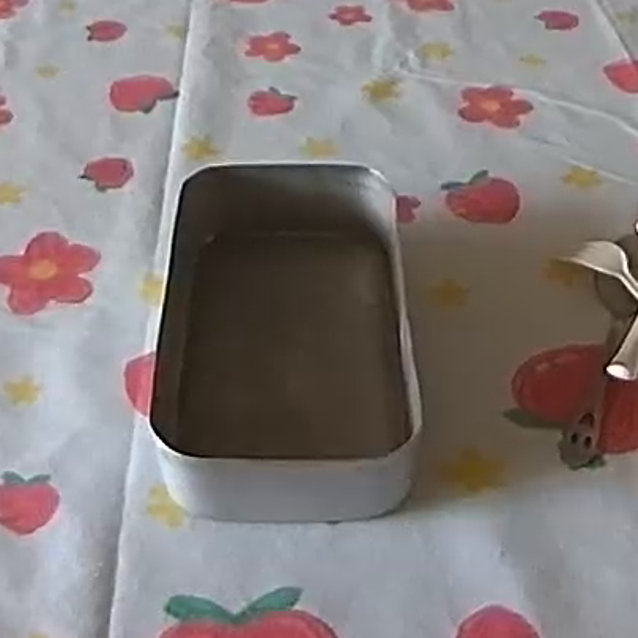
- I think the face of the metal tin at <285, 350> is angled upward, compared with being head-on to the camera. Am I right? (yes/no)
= yes
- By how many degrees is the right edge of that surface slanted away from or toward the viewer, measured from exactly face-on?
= toward the viewer by 2 deg
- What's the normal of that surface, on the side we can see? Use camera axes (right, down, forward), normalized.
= x=0.00, y=-0.66, z=-0.75
